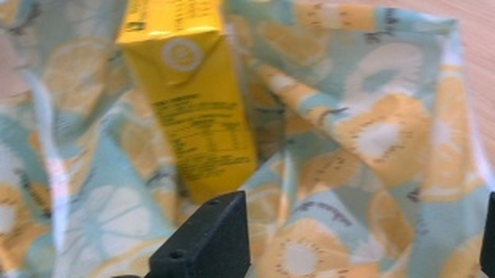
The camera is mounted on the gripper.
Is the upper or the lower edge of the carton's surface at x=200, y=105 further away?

lower

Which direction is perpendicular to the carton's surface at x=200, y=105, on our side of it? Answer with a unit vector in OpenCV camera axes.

x=0.00, y=0.60, z=-0.80

